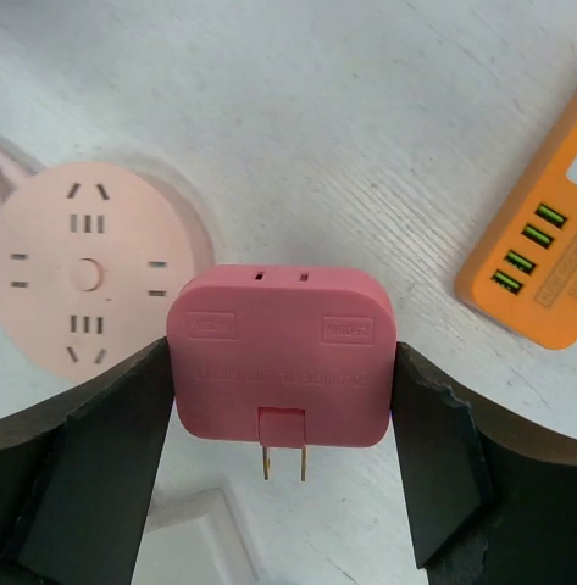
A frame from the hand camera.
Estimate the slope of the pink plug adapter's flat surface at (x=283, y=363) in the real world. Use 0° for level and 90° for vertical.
17 degrees
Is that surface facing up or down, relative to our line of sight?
down
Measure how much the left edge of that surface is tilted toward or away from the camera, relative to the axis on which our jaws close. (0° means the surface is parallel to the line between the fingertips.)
4 degrees away
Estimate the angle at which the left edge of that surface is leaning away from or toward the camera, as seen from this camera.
8 degrees away
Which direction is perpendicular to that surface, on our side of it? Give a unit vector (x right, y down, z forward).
[-0.11, 0.37, -0.92]
